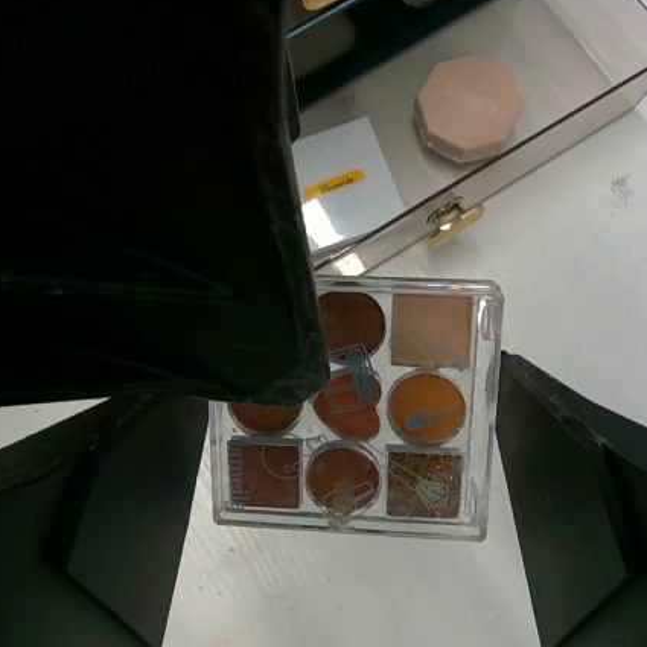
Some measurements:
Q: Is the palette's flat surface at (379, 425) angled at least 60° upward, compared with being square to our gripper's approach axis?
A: no
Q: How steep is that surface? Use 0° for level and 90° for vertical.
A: 18°
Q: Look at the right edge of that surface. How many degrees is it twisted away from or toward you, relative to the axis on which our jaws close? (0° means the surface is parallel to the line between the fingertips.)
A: 4° toward
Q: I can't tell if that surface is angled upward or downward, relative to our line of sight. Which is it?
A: down
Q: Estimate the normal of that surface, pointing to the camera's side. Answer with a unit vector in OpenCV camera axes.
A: [-0.13, 0.15, -0.98]
